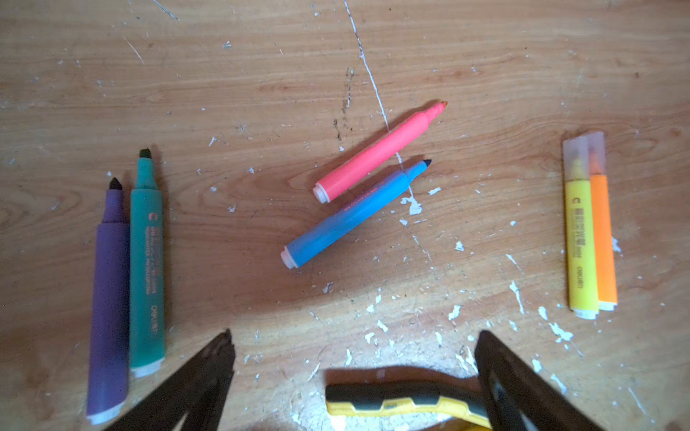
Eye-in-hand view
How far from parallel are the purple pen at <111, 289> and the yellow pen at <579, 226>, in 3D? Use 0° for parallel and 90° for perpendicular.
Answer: 14 degrees.
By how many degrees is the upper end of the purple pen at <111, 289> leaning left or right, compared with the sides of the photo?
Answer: 2 degrees right.
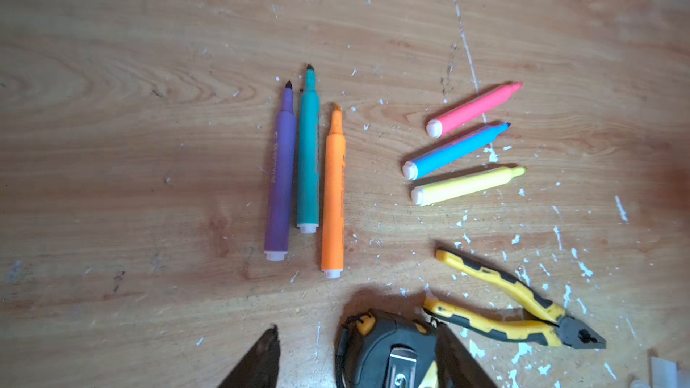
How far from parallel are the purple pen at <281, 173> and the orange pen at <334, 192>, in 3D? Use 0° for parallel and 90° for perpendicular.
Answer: 1 degree.
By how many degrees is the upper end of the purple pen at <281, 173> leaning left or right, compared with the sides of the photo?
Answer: 5 degrees right.
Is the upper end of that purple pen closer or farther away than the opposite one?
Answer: Farther away.
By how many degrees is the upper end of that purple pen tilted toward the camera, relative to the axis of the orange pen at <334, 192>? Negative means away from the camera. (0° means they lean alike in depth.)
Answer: 0
